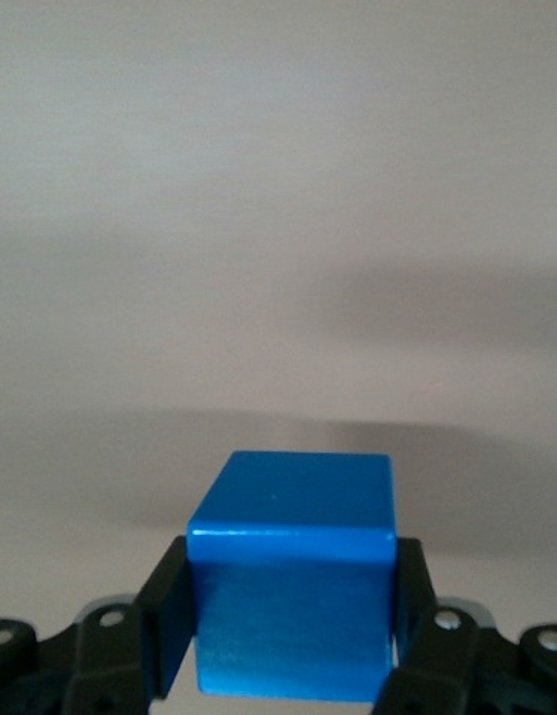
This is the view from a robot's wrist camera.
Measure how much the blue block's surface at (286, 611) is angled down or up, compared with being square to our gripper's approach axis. Down by 4°.
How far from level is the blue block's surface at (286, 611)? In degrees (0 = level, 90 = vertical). 4°.
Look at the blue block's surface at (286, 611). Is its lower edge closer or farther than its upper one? Farther.
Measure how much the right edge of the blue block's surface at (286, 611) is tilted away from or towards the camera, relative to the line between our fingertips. Towards by 3°.
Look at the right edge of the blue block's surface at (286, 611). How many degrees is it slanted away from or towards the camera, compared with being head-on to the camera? Towards by 8°.
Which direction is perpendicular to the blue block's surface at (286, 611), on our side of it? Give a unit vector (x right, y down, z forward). x=-0.15, y=0.17, z=-0.97
